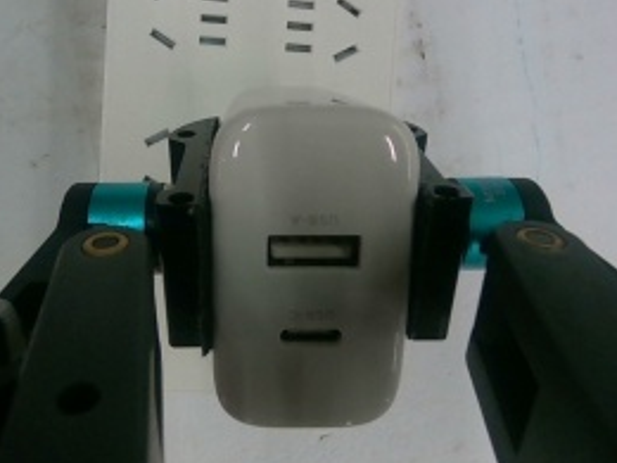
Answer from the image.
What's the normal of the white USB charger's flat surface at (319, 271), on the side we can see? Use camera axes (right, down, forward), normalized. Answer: (0.11, 0.30, -0.95)
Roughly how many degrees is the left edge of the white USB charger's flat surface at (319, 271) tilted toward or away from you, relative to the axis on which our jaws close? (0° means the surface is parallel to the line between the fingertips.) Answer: 0°
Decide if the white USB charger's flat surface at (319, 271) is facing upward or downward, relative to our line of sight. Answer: Down
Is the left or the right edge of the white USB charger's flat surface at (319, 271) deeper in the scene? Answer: Right
